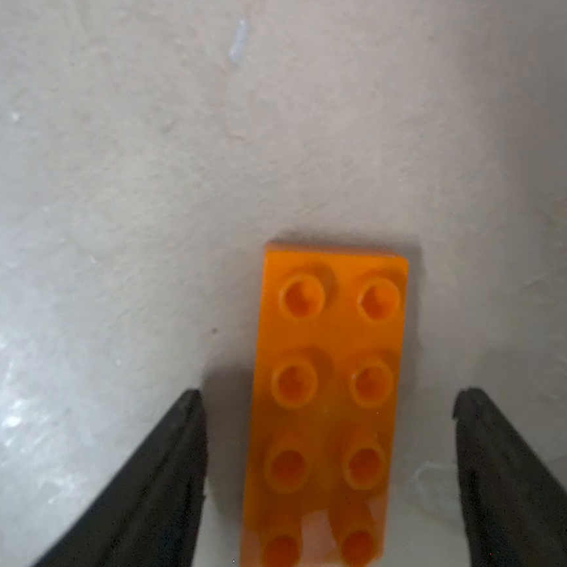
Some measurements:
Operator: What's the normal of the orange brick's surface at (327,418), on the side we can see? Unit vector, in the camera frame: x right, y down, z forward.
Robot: (0.01, 0.17, -0.99)
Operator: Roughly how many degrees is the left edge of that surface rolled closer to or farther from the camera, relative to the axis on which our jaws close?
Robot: 7° closer
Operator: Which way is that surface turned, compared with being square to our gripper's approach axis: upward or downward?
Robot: Up
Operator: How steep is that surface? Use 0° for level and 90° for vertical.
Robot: 6°
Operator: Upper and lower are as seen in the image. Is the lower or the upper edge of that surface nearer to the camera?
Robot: Upper
